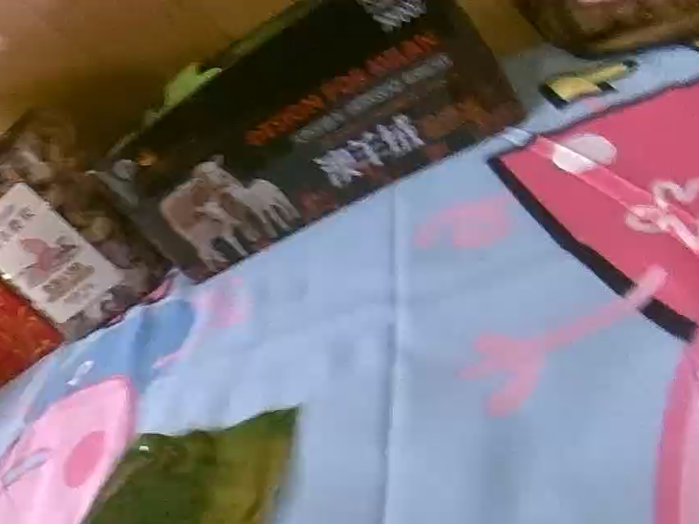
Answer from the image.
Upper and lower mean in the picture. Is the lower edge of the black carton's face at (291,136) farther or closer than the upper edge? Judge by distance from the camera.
farther
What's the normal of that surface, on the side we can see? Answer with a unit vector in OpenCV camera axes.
x=-0.05, y=0.48, z=-0.88
